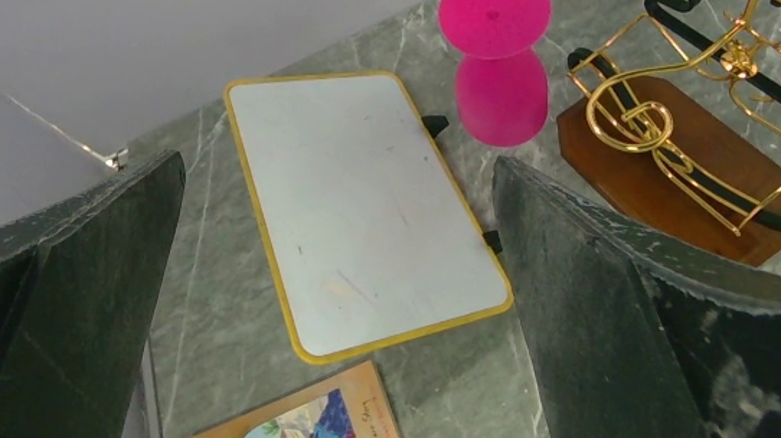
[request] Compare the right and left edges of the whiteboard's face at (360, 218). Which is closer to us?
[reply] Left.
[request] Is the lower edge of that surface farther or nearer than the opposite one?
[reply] Nearer.
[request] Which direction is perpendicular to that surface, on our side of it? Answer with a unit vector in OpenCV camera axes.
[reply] x=0.32, y=-0.52, z=-0.79
